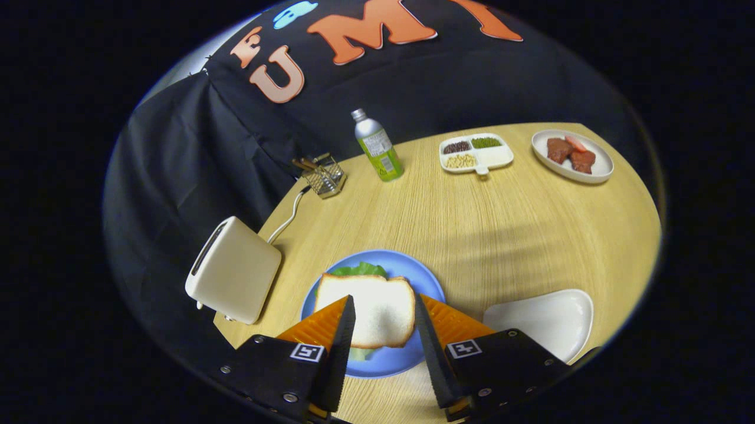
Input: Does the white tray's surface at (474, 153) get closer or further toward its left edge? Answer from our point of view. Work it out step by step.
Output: Normal (right, down, forward): [-0.46, -0.65, -0.61]
Result: Further.
